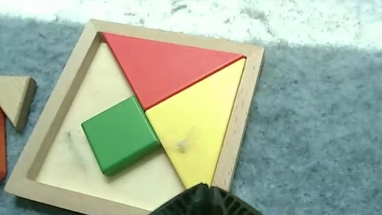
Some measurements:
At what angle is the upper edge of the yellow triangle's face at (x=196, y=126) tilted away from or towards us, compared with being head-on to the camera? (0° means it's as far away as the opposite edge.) Away by 24°
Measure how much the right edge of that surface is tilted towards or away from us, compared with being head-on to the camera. Towards by 10°
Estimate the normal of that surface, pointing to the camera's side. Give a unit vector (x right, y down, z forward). x=-0.18, y=-0.45, z=-0.87
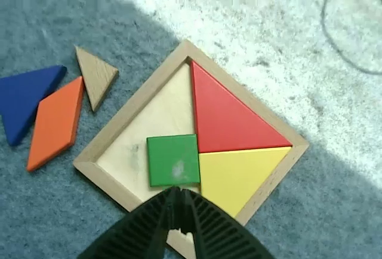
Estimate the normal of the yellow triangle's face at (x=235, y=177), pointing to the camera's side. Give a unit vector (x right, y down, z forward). x=0.05, y=-0.12, z=-0.99
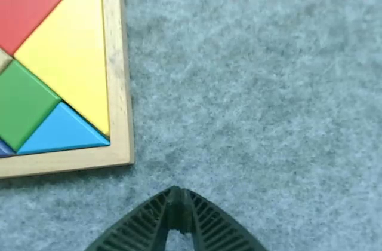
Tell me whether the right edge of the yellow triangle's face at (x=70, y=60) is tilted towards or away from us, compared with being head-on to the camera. Towards
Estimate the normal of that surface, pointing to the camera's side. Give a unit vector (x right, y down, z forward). x=-0.08, y=-0.19, z=-0.98
